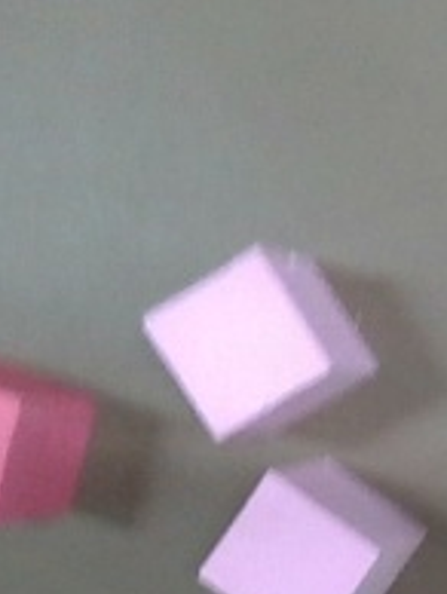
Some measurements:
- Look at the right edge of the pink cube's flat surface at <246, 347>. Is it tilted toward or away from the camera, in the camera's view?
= Toward.
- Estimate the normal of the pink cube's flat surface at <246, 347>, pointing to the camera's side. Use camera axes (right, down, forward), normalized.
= x=-0.45, y=-0.04, z=-0.89
